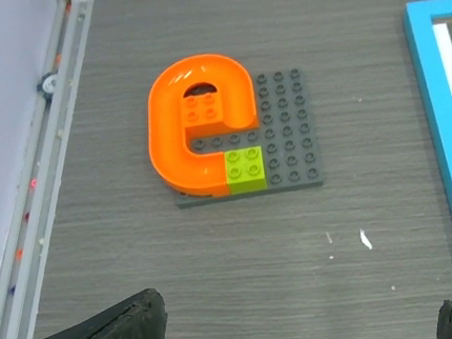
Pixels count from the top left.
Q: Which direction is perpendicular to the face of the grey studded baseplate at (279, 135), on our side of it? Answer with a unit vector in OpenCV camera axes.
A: x=-0.18, y=-0.53, z=-0.83
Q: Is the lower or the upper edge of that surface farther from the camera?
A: The upper edge.
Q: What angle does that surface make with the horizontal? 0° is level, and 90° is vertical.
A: 3 degrees.
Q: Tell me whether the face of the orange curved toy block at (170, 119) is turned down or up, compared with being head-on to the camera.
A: Up.
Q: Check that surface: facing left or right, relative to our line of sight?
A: Left.
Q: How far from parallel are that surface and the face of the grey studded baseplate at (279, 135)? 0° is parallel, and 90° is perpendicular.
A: 1 degree.
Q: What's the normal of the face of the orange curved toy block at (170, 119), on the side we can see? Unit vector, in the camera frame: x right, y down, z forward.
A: x=-0.20, y=-0.52, z=-0.83
